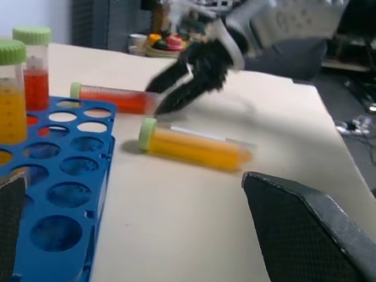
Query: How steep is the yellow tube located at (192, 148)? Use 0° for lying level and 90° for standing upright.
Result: 2 deg
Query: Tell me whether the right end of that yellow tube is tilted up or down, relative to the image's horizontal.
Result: down
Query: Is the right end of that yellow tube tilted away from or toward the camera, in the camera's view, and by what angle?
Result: 1 deg away
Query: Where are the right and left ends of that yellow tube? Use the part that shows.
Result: (250, 162) and (139, 136)
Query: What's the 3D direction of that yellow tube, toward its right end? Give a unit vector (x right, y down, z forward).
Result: (0.97, 0.23, 0.00)
